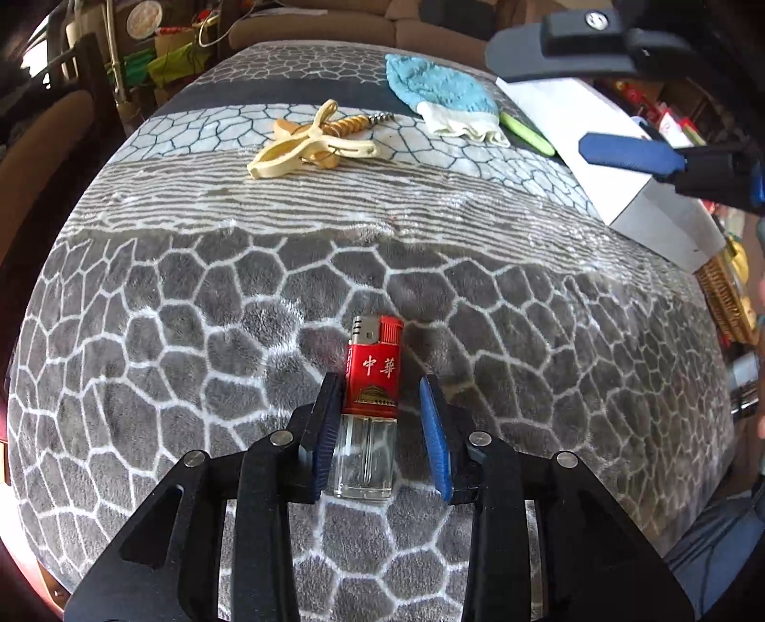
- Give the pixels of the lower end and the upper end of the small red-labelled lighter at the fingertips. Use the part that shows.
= column 361, row 499 and column 377, row 314
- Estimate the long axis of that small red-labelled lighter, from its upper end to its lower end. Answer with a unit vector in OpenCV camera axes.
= [-0.07, 0.93, -0.37]
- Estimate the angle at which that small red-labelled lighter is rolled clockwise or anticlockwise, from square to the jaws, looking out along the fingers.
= Clockwise by 5°
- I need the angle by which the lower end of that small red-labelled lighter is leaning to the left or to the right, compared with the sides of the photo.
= Left by 5°
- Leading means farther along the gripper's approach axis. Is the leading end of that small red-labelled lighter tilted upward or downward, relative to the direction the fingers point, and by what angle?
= Up by 52°
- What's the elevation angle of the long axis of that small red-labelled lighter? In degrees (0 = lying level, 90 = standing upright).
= 6°
